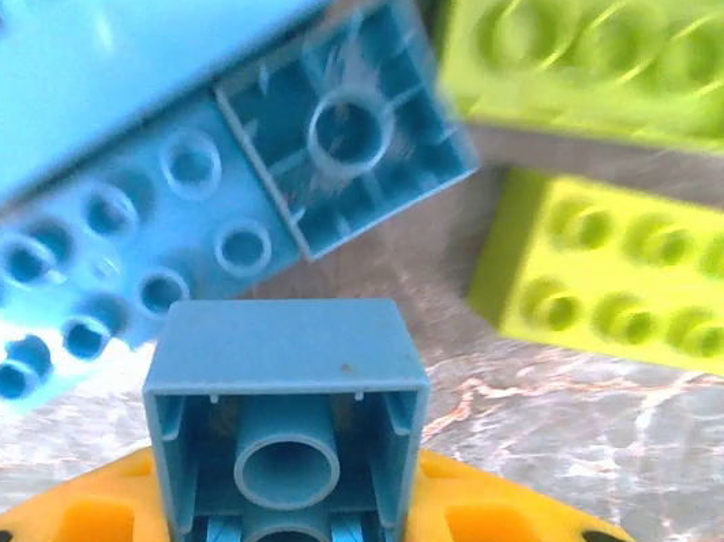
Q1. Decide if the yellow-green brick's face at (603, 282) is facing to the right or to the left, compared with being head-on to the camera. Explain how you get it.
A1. Normal (right, down, forward): x=0.18, y=0.28, z=-0.94
Result: right

